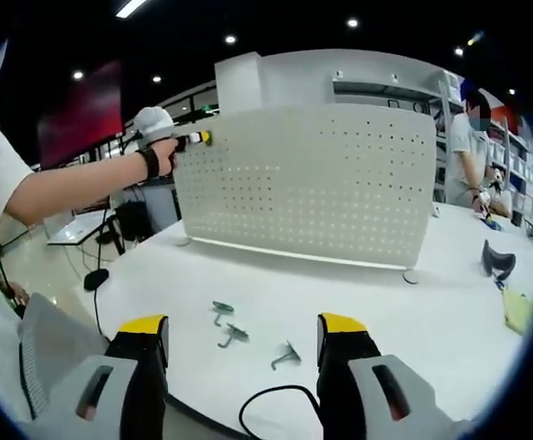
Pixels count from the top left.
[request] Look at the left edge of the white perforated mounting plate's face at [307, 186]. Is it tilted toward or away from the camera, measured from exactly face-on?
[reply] Away.
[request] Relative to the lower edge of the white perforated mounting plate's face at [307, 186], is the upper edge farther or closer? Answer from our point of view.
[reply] Closer.
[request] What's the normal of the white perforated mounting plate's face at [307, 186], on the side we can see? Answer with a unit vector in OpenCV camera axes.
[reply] [-0.36, 0.38, -0.85]
